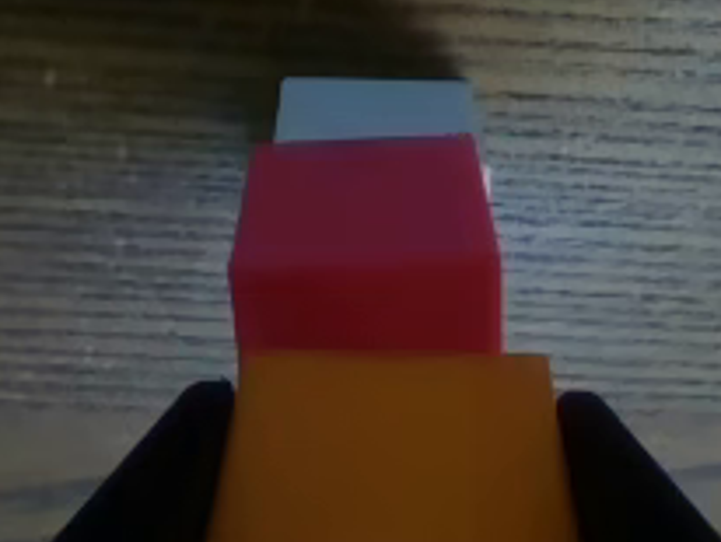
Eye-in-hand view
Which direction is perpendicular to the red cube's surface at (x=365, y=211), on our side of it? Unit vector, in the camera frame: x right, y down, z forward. x=-0.04, y=-0.83, z=-0.56
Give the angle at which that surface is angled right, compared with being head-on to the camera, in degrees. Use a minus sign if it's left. -4
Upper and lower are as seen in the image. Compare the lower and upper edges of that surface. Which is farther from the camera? The upper edge.
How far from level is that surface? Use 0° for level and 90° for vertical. 86°.
